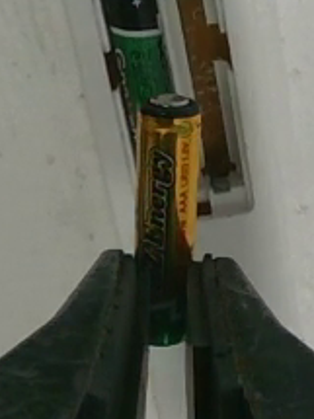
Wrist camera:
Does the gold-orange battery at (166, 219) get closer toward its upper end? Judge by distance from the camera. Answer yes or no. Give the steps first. Ends: upper (170, 94); lower (161, 345)
Axis, lower to upper (right, down, forward): x=0.03, y=-0.93, z=-0.36
Result: Yes
